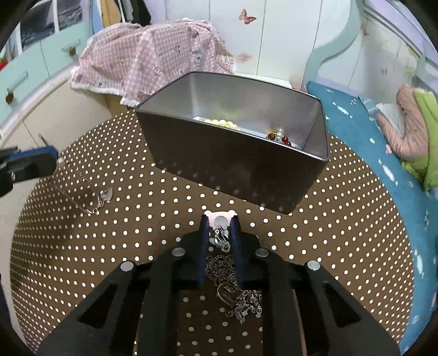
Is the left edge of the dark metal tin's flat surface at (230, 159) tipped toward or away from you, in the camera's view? Away from me
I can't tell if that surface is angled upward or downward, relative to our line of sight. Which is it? Downward
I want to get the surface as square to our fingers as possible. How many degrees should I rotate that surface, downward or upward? Turn it upward by 39 deg
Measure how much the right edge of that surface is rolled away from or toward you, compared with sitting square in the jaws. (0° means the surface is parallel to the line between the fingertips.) Toward me by 23 deg
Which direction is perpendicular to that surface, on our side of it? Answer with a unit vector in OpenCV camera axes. (-0.39, 0.74, -0.55)
